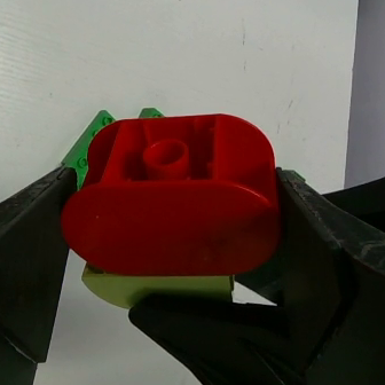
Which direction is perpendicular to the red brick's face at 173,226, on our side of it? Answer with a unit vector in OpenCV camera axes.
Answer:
[-0.06, 0.63, -0.78]
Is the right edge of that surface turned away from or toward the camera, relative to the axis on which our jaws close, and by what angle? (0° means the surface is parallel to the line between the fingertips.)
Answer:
3° toward.
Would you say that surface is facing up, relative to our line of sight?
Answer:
No.
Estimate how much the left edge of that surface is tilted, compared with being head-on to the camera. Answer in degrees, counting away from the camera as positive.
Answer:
7
